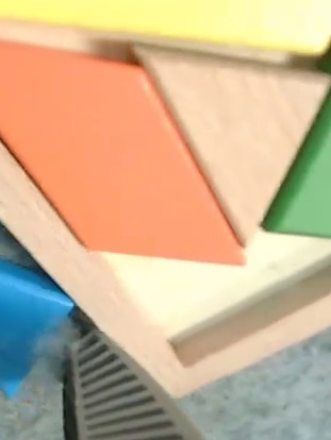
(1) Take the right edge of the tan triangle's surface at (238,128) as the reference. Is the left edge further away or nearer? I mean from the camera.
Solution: nearer
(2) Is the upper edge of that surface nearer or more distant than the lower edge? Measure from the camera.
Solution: nearer
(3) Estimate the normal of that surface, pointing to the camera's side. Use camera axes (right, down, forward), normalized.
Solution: (0.28, 0.50, -0.82)
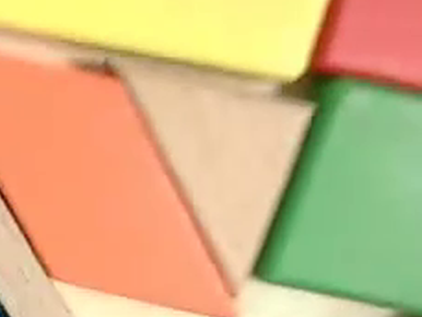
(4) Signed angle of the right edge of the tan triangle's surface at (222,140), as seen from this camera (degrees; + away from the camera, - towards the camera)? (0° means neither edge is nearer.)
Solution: 16
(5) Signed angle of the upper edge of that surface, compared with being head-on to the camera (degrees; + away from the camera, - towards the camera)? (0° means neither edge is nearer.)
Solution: 1
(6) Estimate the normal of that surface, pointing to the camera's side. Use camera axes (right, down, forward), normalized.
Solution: (0.27, 0.00, -0.96)
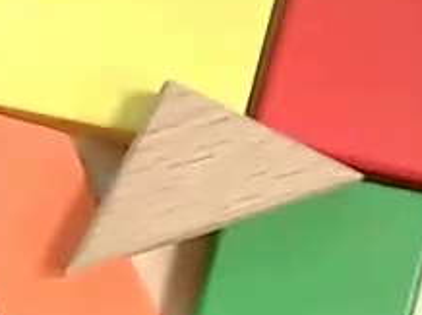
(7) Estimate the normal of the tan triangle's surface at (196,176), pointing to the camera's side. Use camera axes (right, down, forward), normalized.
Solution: (0.10, -0.26, -0.96)
